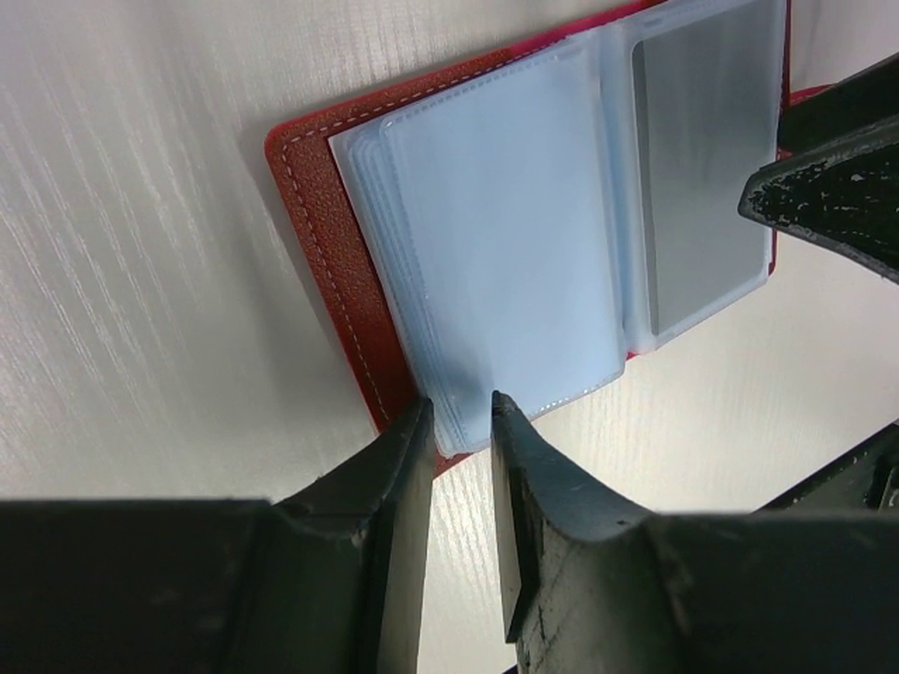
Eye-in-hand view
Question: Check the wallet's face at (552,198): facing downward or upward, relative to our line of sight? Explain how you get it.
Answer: Normal (right, down, forward): (0.44, 0.37, -0.82)
Result: Down.

